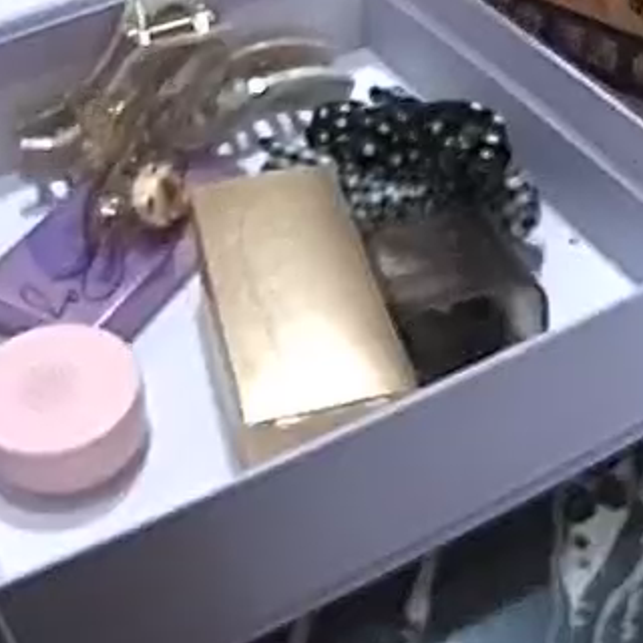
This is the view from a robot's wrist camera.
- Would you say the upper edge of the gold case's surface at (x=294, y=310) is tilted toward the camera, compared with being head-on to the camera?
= no
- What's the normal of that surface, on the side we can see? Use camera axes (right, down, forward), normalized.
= (-0.10, -0.71, -0.70)
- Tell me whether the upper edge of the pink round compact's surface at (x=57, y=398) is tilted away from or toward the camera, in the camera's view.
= away
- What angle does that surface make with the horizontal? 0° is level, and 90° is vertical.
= 3 deg
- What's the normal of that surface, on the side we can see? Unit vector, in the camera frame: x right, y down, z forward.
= (-0.03, -0.69, -0.72)
